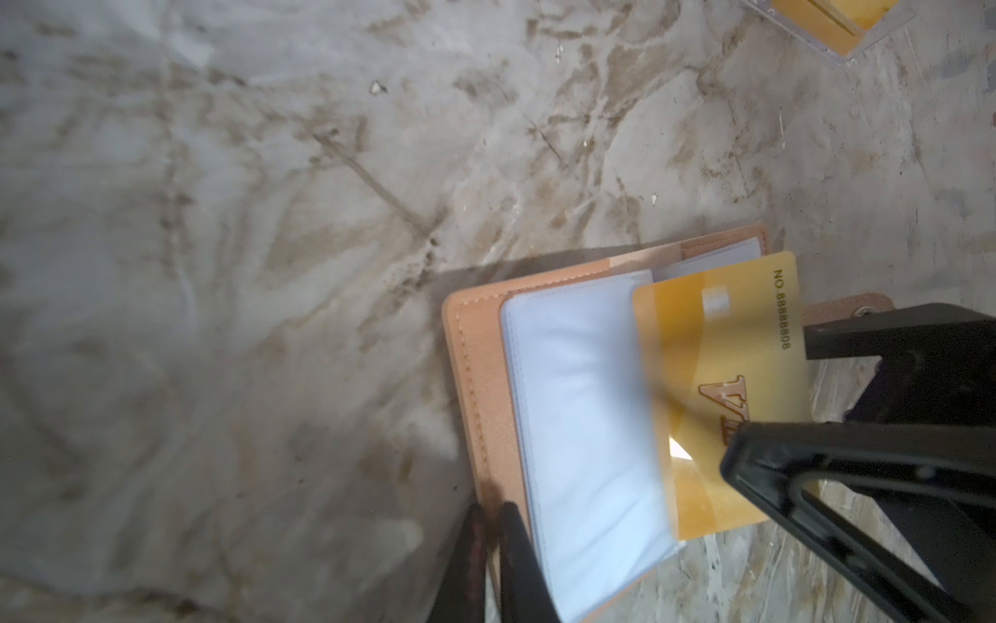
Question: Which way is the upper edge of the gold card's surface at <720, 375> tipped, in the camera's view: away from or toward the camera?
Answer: toward the camera

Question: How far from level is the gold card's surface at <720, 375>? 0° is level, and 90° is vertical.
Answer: 34 degrees

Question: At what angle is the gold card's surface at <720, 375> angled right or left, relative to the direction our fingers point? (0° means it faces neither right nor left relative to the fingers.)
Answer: left by 6 degrees

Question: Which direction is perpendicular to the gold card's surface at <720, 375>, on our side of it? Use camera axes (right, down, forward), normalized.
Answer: [-0.08, 0.10, -0.99]

